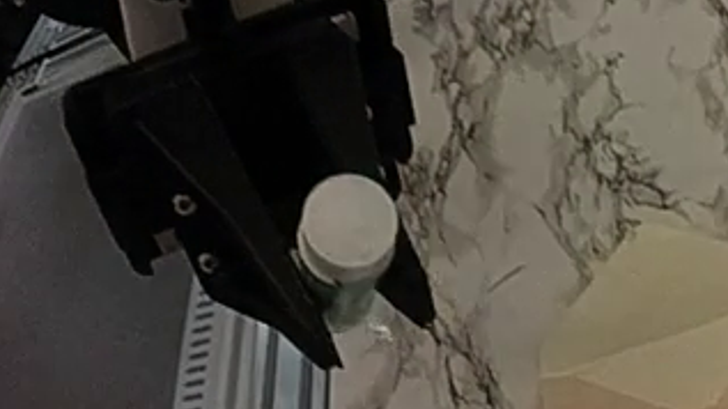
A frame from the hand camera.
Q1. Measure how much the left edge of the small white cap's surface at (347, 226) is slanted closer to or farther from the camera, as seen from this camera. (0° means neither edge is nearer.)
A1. 5° farther

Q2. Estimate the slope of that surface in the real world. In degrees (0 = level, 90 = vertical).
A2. 33°

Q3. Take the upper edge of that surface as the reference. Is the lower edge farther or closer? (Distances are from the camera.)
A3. Closer

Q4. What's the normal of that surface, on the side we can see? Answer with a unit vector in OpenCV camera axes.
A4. x=-0.07, y=-0.28, z=-0.96

